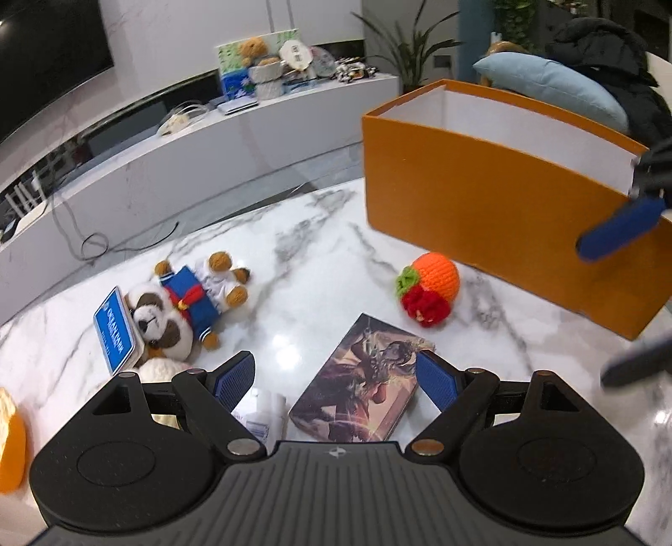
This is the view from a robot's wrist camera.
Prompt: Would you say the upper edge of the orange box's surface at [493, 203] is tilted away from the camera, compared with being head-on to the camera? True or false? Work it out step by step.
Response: Normal (right, down, forward): x=-0.59, y=0.62, z=-0.51
Result: false

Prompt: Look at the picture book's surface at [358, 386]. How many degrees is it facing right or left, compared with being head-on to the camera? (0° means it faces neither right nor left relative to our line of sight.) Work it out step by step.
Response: Normal (right, down, forward): x=-0.10, y=-0.69, z=-0.72
Result: left by 2°

